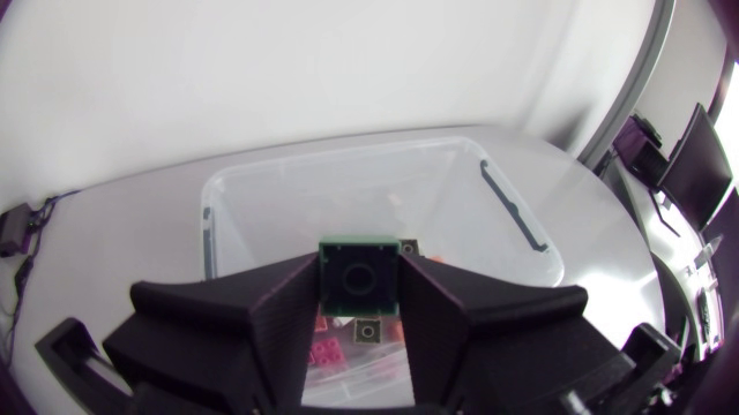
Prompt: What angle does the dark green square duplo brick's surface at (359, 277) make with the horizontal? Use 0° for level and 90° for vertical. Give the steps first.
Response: Normal (right, down, forward): (0.02, 0.05, -1.00)
Up: (0.16, -0.60, -0.78)
Result: 41 degrees

